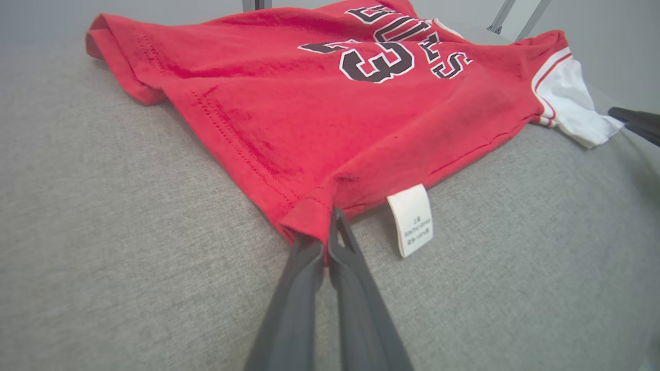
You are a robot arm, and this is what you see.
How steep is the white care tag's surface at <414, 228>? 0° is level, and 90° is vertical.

44°

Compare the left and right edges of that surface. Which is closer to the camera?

The left edge

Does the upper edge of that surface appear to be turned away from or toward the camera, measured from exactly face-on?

Toward the camera

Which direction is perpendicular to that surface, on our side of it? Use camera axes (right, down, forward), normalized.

x=0.56, y=0.11, z=-0.82

